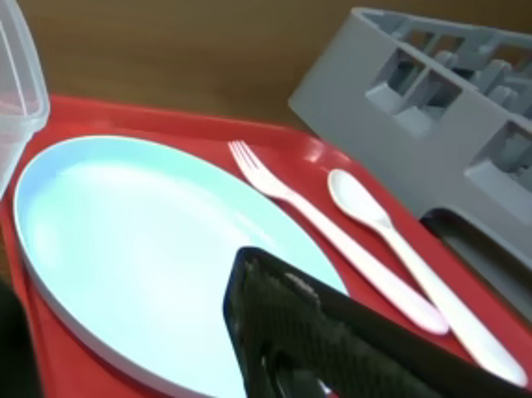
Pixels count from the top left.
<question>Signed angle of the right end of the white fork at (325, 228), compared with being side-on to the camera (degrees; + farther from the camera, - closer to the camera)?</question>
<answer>-24</answer>
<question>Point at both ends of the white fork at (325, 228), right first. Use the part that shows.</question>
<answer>(446, 332) and (228, 145)</answer>
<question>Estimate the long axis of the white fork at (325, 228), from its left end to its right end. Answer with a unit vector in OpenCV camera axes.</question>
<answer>[0.63, 0.62, -0.47]</answer>
